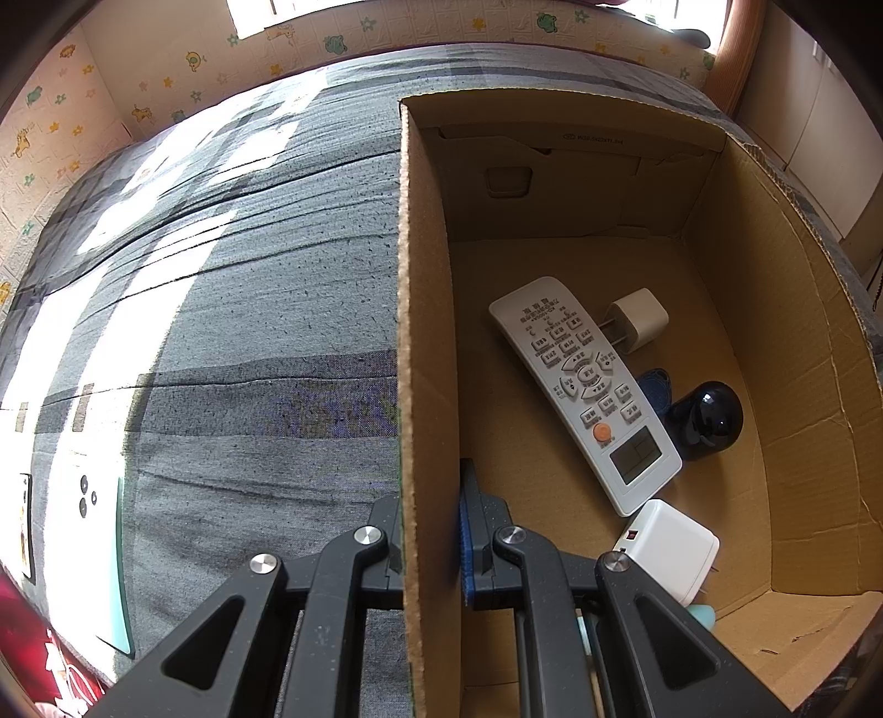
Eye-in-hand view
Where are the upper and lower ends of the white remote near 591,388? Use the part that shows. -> 515,284 and 657,497
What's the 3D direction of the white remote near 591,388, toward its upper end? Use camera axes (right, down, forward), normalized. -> (-0.50, -0.79, 0.34)
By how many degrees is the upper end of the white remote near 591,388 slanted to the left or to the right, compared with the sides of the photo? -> Left by 34 degrees.
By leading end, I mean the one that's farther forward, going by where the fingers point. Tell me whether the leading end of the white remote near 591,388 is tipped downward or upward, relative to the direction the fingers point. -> Up.
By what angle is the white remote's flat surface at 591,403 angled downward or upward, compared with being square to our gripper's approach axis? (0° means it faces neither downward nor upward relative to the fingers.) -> Up by 32 degrees.
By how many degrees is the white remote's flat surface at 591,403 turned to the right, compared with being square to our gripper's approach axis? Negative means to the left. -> -7
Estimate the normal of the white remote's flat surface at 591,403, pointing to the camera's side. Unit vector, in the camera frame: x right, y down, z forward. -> (-0.07, -0.35, -0.93)
